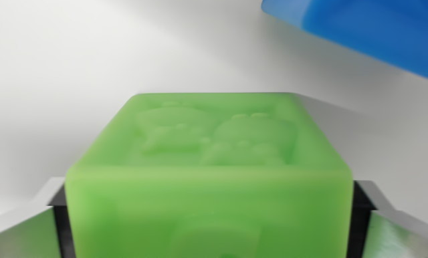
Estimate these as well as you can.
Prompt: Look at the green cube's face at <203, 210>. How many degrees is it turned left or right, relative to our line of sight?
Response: 3 deg left

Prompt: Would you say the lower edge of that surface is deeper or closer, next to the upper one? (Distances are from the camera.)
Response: deeper

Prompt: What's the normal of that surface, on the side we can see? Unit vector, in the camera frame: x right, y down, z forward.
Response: [-0.03, 0.35, -0.93]

